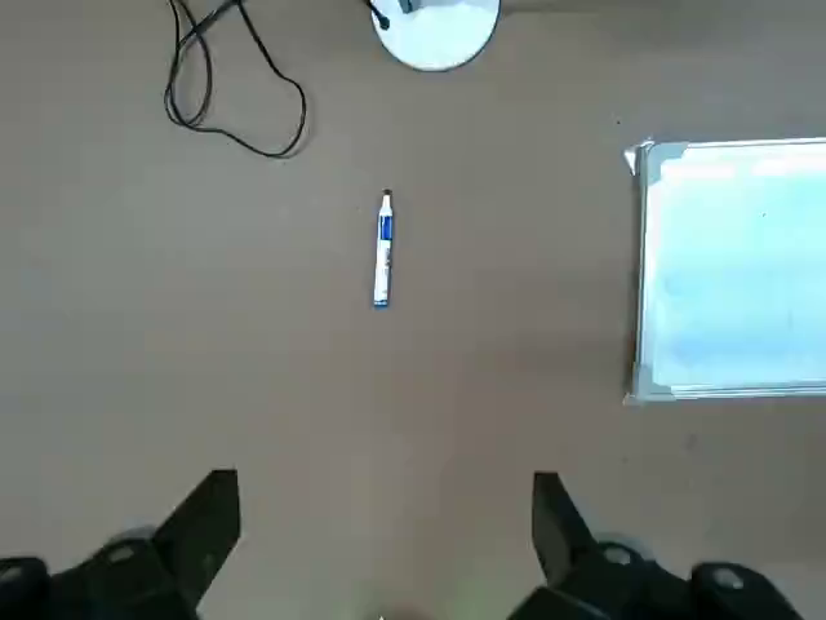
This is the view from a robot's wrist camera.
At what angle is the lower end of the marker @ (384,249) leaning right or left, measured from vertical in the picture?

3° left

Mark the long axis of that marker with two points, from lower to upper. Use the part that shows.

(380,307) and (387,190)

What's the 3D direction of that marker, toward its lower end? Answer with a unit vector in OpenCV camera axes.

[-0.07, 0.98, 0.16]

